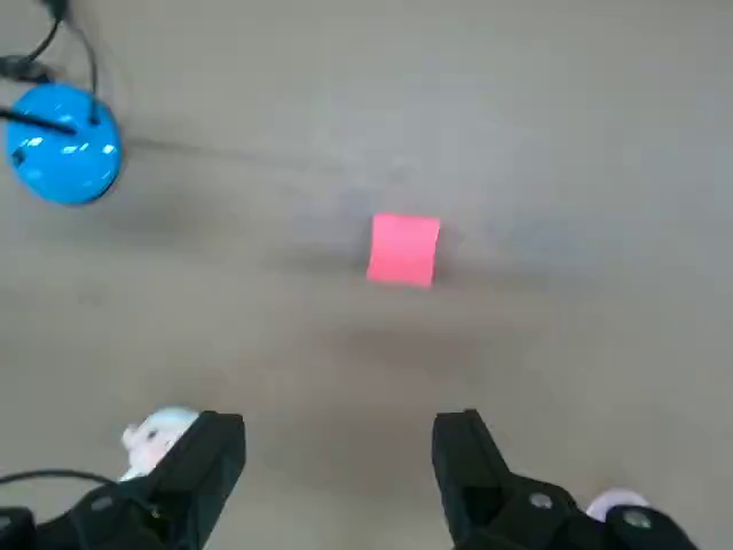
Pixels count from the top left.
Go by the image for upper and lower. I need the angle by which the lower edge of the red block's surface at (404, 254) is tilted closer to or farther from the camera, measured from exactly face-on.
7 degrees farther
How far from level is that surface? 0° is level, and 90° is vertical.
2 degrees
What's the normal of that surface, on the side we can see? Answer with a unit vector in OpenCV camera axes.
[-0.05, 0.17, -0.98]
